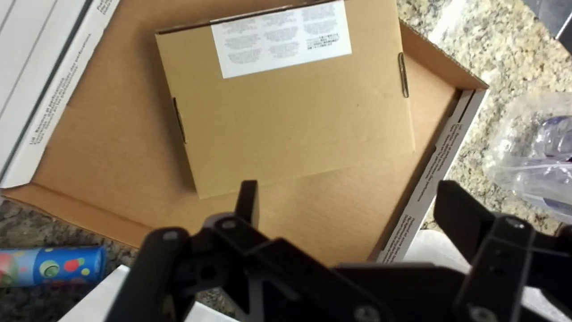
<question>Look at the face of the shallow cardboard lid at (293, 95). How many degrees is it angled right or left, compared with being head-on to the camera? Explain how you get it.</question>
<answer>Normal (right, down, forward): x=0.08, y=0.17, z=-0.98
Result: 6° right</answer>
